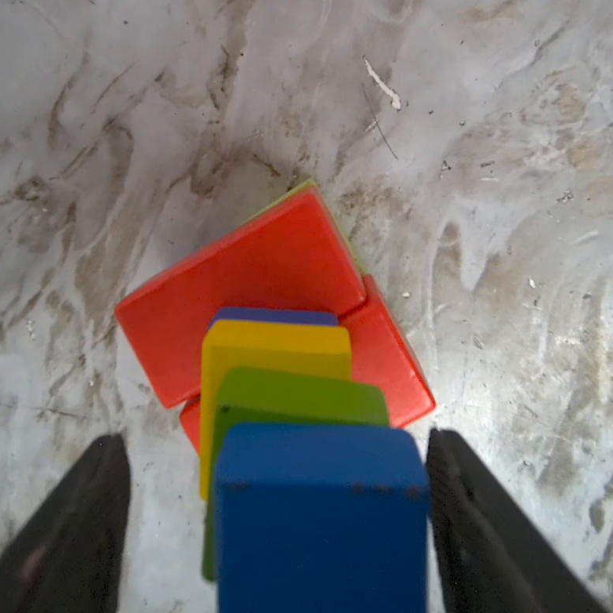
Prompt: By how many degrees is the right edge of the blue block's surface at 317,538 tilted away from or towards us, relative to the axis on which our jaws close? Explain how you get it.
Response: Normal (right, down, forward): [-0.03, 0.22, -0.98]
Line between the fingertips: [1.00, -0.01, 0.05]
Result: towards by 5°

